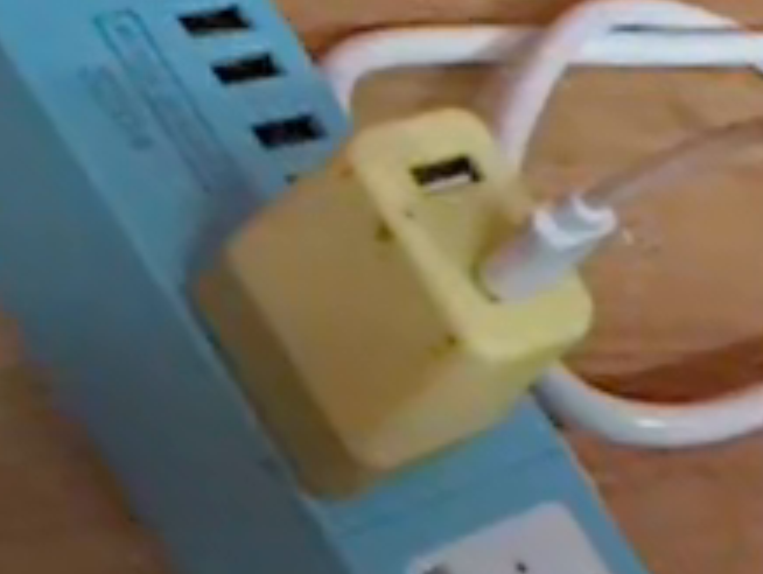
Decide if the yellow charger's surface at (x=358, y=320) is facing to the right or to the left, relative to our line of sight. left
